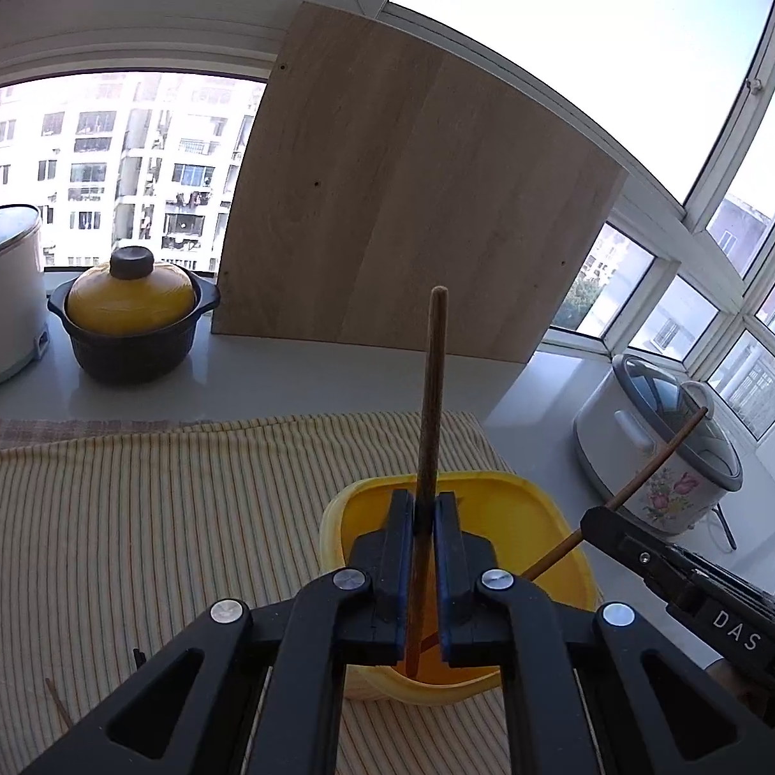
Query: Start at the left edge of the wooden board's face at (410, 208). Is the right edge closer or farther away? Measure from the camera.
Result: farther away
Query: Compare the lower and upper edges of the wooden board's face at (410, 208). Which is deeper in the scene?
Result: the lower edge
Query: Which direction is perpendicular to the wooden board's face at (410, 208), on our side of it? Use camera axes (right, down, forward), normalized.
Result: [0.34, 0.62, -0.71]
